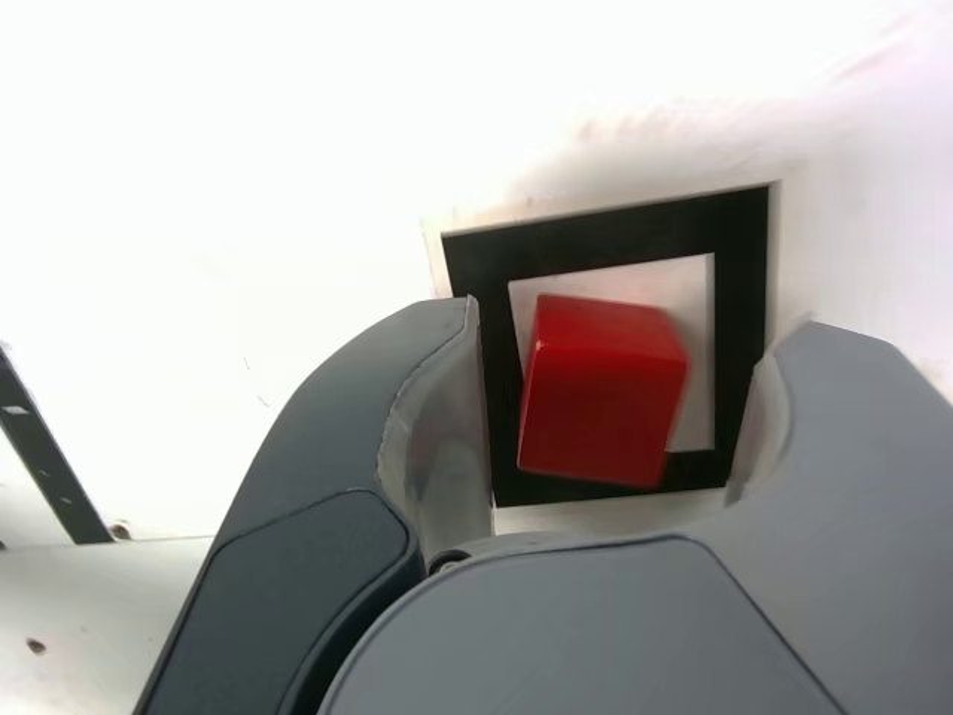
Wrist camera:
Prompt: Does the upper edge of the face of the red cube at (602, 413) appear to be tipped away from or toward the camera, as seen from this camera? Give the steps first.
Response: Normal (right, down, forward): x=-0.12, y=0.44, z=-0.89
Result: toward

